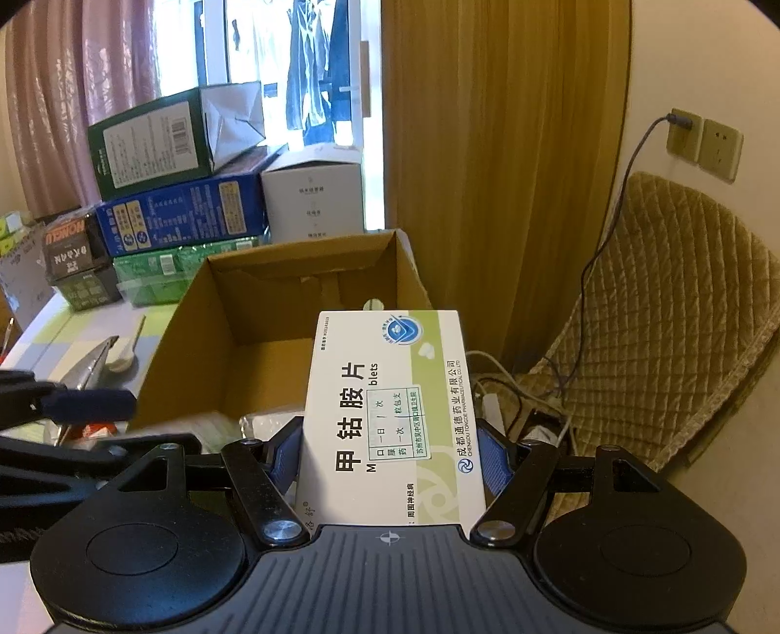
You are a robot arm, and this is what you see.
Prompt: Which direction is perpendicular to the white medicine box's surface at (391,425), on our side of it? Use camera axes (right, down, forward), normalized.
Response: (-0.01, -0.67, -0.74)

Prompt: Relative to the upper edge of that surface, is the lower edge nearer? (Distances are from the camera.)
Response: yes

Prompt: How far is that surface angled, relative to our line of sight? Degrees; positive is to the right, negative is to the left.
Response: 0

